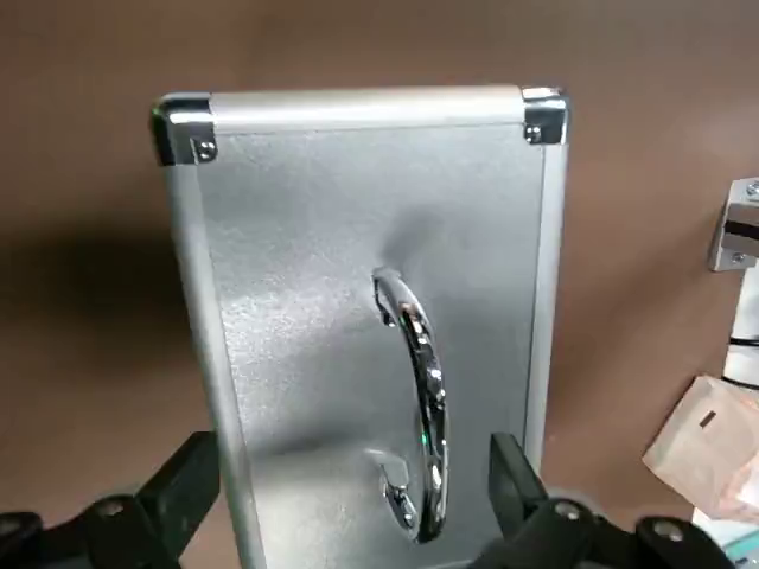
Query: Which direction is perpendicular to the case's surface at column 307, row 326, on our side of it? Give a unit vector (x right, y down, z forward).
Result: x=0.16, y=0.29, z=-0.94
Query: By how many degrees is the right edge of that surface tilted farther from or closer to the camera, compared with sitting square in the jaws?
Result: Farther by 11 deg
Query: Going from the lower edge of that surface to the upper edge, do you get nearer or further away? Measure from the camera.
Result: Nearer
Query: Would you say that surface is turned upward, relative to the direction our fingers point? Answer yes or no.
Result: No
